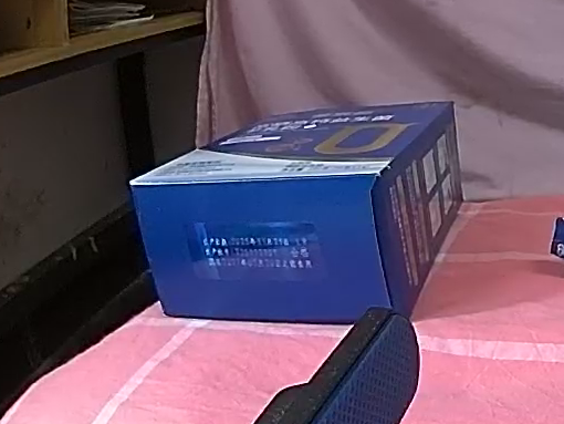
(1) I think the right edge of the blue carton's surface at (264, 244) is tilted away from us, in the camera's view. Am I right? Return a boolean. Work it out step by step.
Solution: Normal (right, down, forward): [-0.38, 0.32, -0.87]
Result: False
